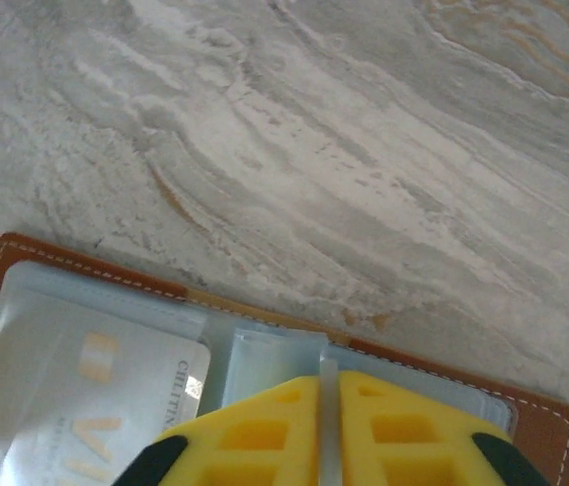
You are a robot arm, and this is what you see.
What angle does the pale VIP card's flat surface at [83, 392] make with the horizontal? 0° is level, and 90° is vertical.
5°.
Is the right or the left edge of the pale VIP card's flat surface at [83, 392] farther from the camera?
Left.
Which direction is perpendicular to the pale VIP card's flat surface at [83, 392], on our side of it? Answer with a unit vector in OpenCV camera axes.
[-0.17, -0.08, -0.98]
